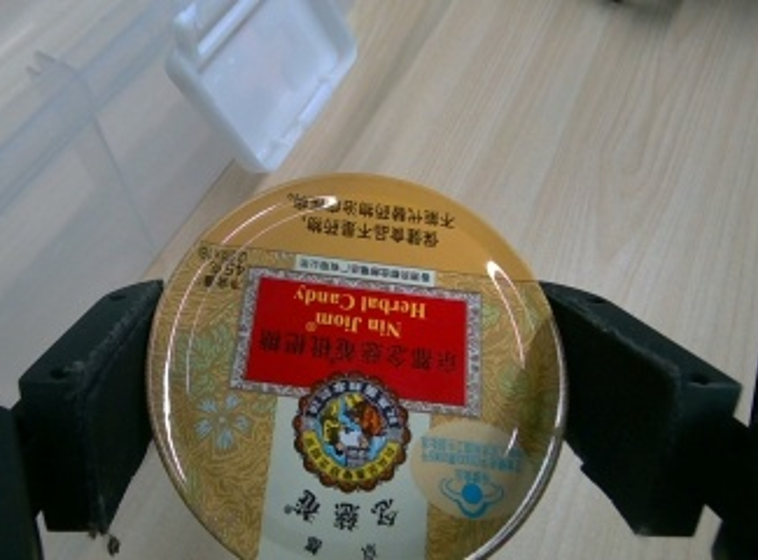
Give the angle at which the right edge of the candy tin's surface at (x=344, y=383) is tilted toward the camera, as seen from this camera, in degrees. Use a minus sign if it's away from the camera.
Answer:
-6
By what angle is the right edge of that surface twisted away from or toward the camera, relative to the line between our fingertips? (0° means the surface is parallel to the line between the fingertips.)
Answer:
2° away from the camera
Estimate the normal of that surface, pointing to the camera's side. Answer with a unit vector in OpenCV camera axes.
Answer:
[0.17, -0.31, -0.94]
